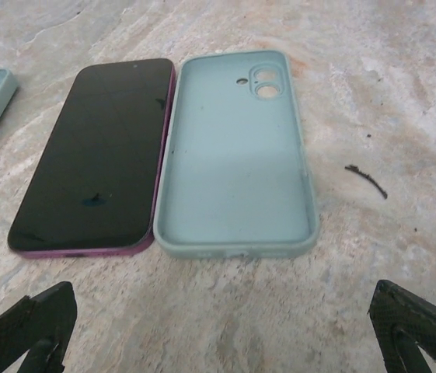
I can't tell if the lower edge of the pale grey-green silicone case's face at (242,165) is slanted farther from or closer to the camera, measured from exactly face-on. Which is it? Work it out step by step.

Normal (right, down, forward): (-0.08, -0.59, -0.80)
Result: Closer to the camera.

